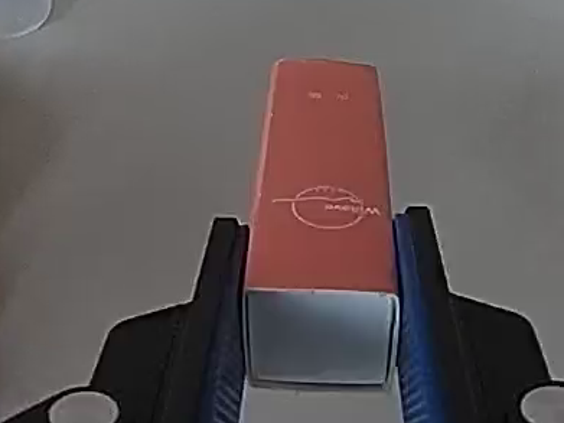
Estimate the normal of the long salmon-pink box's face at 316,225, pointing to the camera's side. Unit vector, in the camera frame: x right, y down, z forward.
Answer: (0.00, -0.75, -0.67)
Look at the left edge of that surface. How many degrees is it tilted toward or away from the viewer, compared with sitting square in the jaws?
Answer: 1 deg toward the viewer
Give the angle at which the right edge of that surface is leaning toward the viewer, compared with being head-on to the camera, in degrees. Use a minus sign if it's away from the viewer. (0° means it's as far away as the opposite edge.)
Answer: -2
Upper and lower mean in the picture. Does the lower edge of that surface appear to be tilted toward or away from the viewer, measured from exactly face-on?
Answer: Toward the viewer
